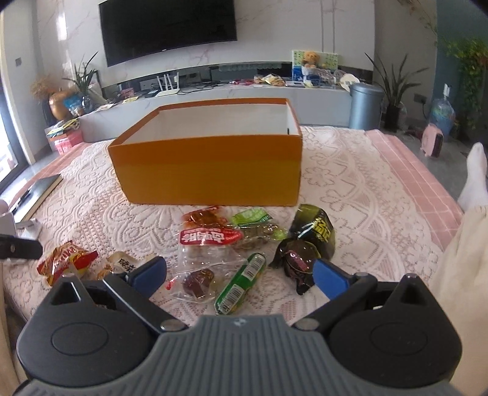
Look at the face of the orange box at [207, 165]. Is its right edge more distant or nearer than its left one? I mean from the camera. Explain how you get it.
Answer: Normal (right, down, forward): [-0.09, 0.62, -0.78]
Result: nearer
